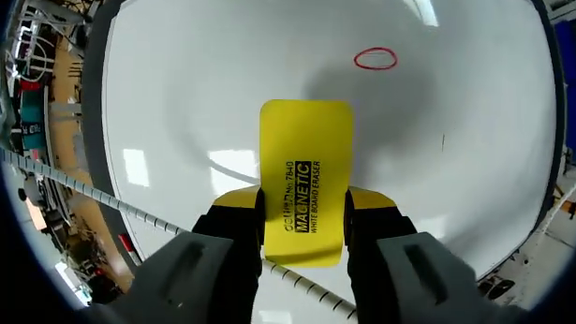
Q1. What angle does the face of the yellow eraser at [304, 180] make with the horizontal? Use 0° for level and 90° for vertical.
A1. 3 degrees

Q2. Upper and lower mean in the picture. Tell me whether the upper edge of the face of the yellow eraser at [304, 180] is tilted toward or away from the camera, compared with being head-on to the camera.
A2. toward

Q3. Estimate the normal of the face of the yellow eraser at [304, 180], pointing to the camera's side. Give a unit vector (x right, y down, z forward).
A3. [-0.10, 0.21, -0.97]

